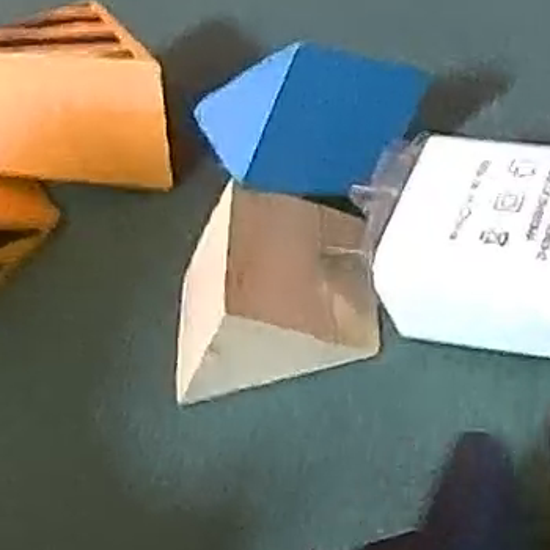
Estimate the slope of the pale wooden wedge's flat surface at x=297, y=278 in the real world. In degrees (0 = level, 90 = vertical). 45°
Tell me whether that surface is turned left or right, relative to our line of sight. Right
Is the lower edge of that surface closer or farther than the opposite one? Closer
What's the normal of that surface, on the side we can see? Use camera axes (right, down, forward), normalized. x=0.35, y=-0.52, z=-0.78
